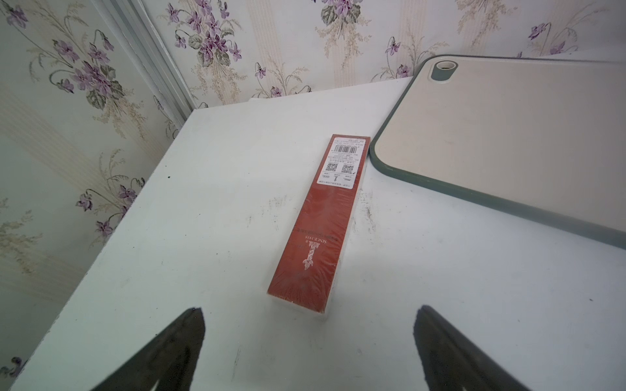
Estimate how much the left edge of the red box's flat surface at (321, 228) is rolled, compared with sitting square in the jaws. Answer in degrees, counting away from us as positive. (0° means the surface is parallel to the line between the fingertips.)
10
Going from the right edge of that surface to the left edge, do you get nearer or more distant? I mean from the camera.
more distant
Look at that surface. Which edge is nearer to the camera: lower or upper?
the lower edge
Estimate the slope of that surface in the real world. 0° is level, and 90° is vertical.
2°
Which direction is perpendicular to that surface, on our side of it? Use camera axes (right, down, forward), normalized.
x=-0.17, y=-0.63, z=-0.76
